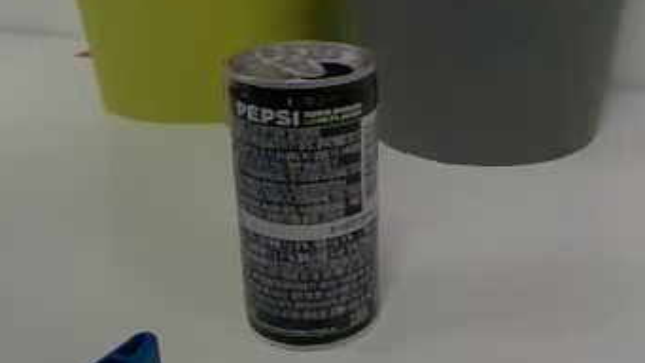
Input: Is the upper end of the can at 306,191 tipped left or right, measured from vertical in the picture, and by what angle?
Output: left by 4°
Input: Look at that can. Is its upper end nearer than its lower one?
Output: yes
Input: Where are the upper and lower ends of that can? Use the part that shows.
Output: 297,42 and 316,343
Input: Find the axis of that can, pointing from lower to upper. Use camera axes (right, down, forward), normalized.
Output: x=-0.05, y=-0.91, z=-0.42
